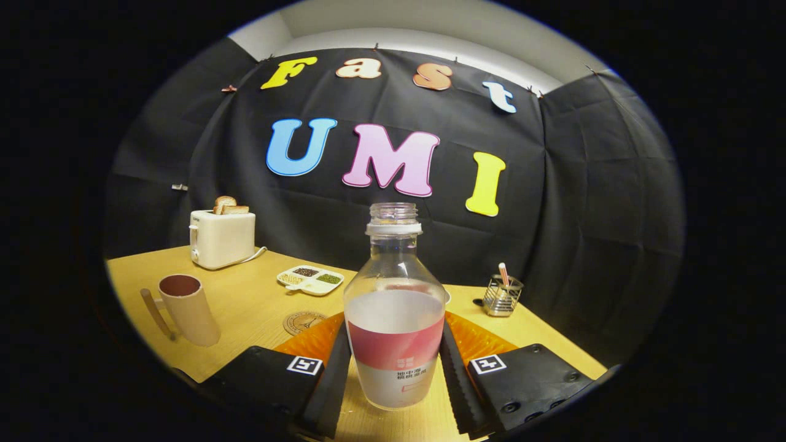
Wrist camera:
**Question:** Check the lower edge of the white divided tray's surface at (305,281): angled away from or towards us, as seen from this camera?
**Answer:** Towards.

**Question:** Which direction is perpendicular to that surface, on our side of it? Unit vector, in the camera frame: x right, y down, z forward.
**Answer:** [0.12, -0.99, -0.06]

